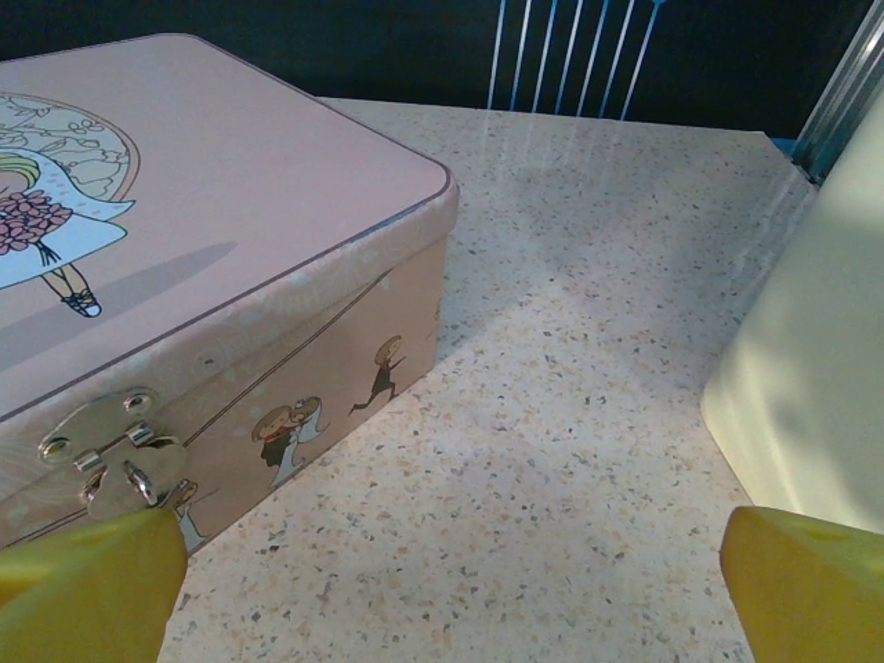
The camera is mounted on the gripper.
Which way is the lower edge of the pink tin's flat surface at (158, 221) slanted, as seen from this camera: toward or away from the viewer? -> Toward.
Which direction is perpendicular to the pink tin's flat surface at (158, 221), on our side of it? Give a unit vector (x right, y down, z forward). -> [0.08, -0.70, -0.71]
